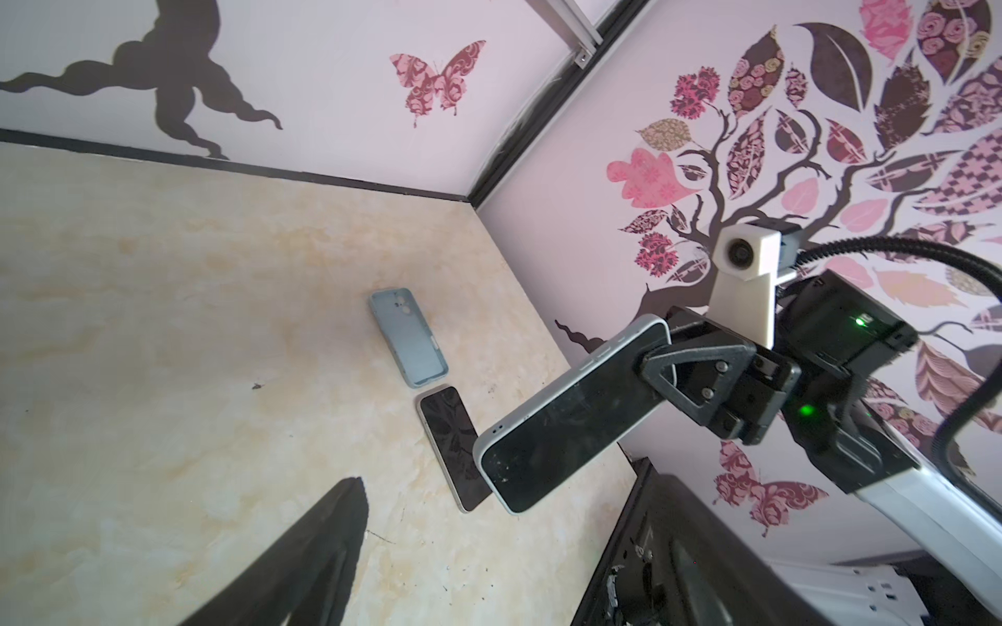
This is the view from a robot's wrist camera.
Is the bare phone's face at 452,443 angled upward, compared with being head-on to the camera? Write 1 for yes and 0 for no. 1
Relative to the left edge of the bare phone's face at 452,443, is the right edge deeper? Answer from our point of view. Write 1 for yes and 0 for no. 1
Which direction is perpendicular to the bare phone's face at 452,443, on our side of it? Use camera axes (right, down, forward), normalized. x=0.64, y=-0.52, z=-0.57
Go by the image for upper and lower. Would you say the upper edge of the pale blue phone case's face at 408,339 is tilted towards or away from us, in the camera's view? away
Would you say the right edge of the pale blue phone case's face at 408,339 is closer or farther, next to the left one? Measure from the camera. farther
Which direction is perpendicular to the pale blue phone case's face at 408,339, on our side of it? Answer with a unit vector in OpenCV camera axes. x=0.65, y=-0.53, z=-0.54
